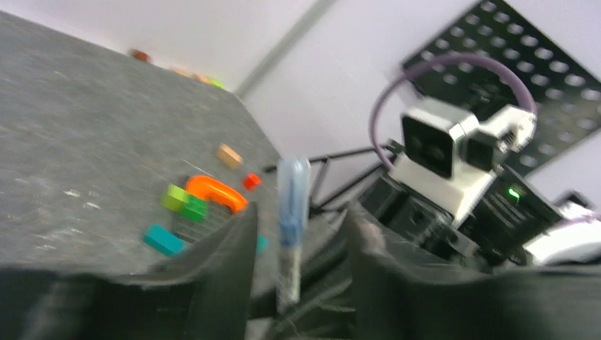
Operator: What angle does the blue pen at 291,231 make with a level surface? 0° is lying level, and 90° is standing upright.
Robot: 48°
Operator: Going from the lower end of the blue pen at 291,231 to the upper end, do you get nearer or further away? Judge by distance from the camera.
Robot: Nearer
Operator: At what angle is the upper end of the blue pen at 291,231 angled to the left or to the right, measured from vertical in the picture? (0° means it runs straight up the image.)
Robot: 3° to the right
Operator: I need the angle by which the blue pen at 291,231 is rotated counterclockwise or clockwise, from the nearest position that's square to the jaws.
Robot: 4° clockwise
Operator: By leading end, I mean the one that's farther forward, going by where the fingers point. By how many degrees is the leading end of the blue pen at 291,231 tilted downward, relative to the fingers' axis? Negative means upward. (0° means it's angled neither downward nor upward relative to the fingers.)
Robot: -66
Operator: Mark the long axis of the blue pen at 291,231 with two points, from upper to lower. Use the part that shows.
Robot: 294,158 and 287,312
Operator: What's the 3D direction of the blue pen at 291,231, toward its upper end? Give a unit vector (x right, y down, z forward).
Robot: x=0.05, y=-0.89, z=-0.45
